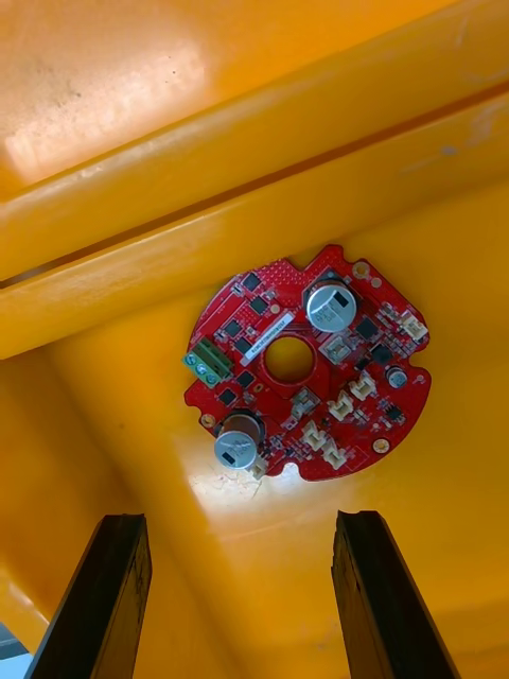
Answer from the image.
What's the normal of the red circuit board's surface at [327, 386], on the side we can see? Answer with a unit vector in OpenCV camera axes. [-0.13, 0.29, -0.95]
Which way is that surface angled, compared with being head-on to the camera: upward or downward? Down.
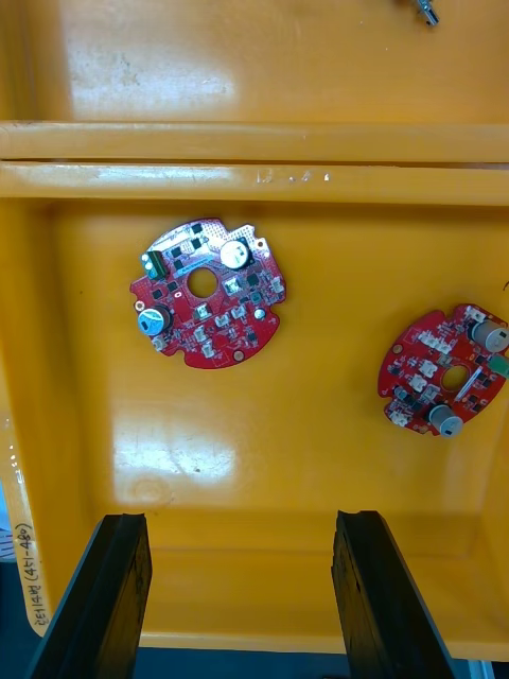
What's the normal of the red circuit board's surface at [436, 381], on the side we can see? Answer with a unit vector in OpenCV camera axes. [0.15, 0.41, -0.90]
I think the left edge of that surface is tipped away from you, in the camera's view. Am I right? No.
